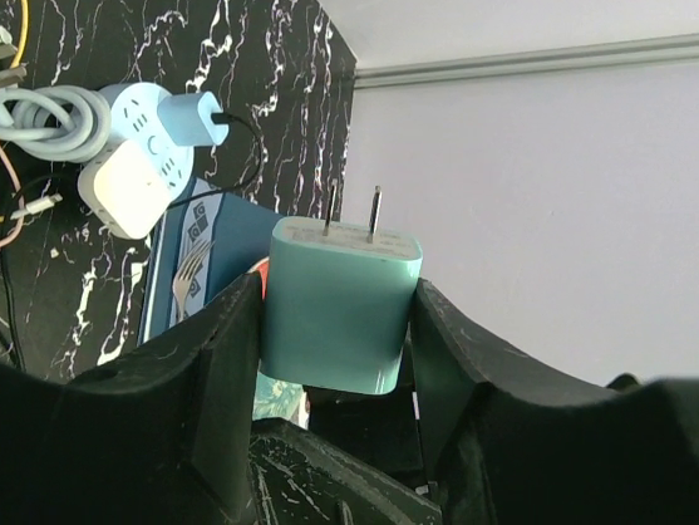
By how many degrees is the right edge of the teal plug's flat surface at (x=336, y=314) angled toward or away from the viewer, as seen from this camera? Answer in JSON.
{"direction": "toward", "degrees": 3}
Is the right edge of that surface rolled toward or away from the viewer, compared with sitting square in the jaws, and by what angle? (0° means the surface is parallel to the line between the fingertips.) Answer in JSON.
{"direction": "toward", "degrees": 2}
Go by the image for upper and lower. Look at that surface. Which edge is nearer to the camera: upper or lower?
the upper edge
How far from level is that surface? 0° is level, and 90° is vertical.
69 deg
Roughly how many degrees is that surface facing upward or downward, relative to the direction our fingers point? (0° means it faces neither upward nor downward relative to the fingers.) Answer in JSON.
{"direction": "up", "degrees": 33}
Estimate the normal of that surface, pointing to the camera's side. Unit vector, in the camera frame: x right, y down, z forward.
x=-0.02, y=0.35, z=-0.94
